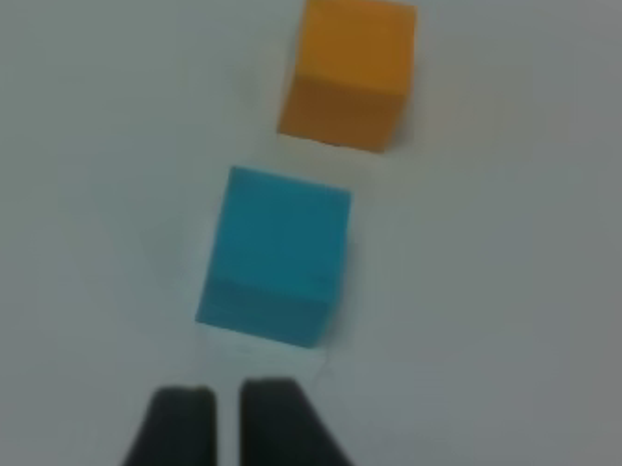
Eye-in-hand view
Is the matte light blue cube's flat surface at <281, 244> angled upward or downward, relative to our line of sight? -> up
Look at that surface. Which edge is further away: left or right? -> right
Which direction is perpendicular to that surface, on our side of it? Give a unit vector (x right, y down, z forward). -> x=0.22, y=-0.38, z=-0.90
